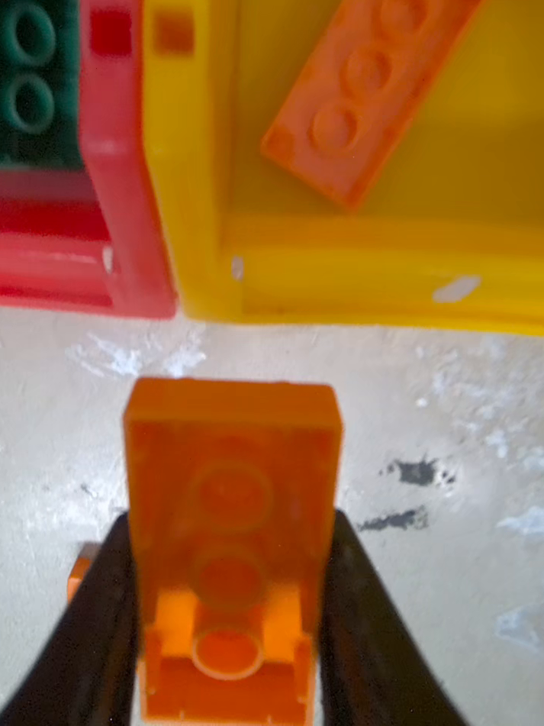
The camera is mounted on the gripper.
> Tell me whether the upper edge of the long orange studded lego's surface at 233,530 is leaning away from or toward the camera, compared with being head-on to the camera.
toward the camera
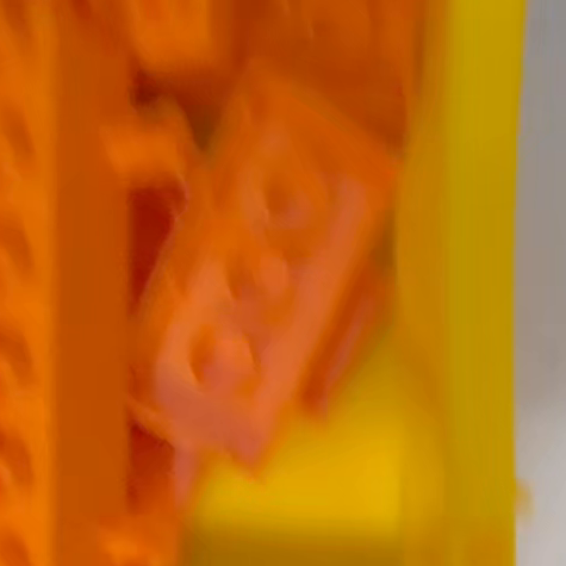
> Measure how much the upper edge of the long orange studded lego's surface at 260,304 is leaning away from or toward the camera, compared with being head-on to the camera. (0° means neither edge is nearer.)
away from the camera by 7°
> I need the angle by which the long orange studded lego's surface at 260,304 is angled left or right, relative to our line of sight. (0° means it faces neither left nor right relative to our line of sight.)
right by 4°
